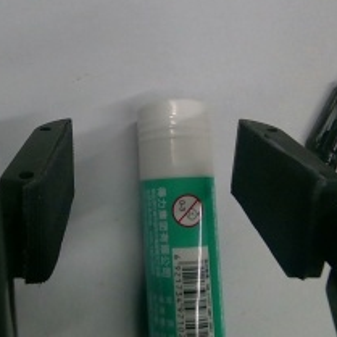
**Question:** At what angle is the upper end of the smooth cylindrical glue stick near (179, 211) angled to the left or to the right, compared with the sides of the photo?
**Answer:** 2° left

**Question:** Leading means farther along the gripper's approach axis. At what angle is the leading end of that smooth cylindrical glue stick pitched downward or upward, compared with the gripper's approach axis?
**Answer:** 64° up

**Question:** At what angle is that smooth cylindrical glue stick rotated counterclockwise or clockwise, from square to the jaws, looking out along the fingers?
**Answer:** 2° CCW

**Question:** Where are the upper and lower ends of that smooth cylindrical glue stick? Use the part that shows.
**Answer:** (174, 100) and (184, 336)

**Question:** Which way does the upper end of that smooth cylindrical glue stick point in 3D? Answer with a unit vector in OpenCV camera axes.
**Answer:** x=-0.04, y=-1.00, z=0.06

